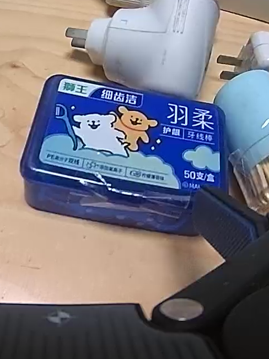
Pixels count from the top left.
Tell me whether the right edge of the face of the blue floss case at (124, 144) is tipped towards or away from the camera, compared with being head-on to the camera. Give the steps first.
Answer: Normal (right, down, forward): x=0.21, y=-0.43, z=-0.88
Result: away
